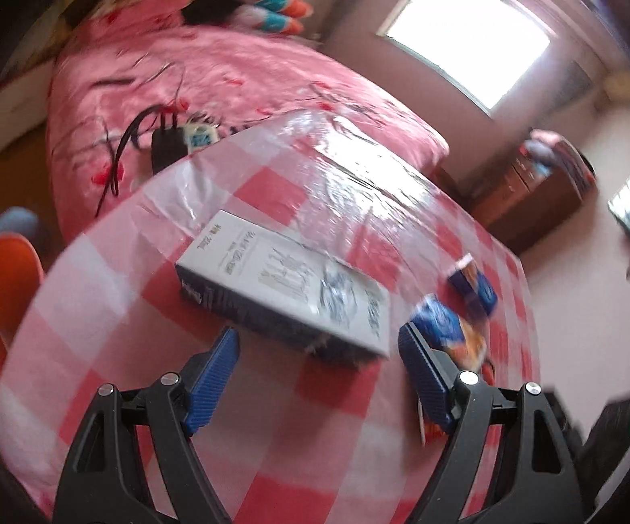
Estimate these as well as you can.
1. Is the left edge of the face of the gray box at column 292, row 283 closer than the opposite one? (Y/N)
Y
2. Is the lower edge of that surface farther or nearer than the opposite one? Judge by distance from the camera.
Nearer.
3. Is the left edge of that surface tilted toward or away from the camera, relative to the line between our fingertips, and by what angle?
Toward by 25°.
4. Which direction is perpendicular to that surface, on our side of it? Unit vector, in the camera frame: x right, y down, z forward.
x=0.42, y=-0.61, z=-0.67
